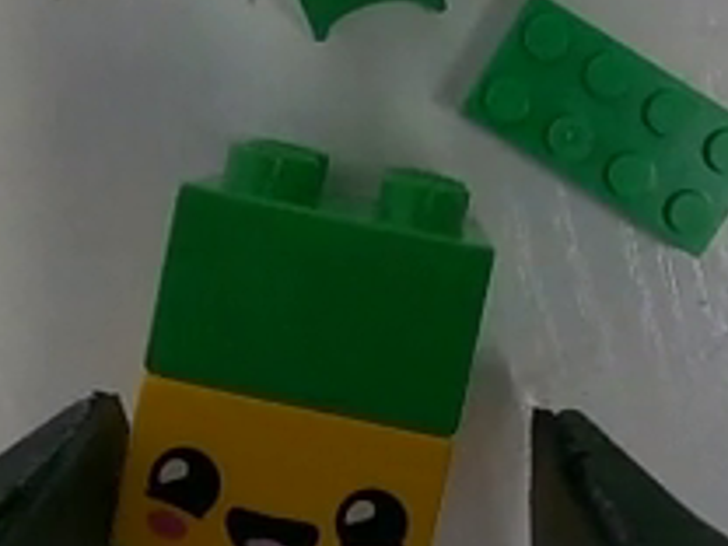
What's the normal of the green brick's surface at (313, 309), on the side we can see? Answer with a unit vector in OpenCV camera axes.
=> [-0.06, 0.11, -0.99]
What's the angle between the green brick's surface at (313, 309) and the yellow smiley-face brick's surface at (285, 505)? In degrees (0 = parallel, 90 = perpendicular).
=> 3°
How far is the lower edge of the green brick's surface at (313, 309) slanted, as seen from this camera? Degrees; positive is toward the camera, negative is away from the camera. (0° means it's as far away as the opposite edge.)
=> -8
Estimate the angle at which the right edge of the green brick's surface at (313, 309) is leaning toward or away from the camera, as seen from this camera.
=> 6° toward
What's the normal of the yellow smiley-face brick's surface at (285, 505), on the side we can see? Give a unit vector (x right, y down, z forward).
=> [-0.05, 0.15, -0.99]
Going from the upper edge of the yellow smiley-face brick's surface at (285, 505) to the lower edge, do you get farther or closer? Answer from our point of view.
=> farther
